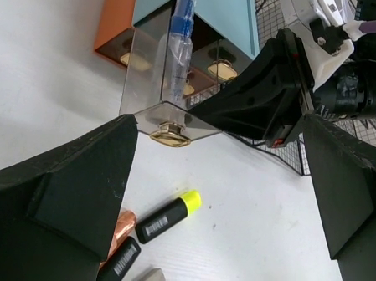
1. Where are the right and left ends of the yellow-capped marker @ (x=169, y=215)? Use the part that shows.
(x=200, y=196) and (x=136, y=235)
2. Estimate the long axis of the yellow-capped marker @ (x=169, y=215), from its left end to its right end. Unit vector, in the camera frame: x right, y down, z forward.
[0.64, -0.23, 0.73]
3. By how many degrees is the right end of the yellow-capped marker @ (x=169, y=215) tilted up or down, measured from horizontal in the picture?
up by 32°
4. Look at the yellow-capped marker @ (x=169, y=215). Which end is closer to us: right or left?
the left end
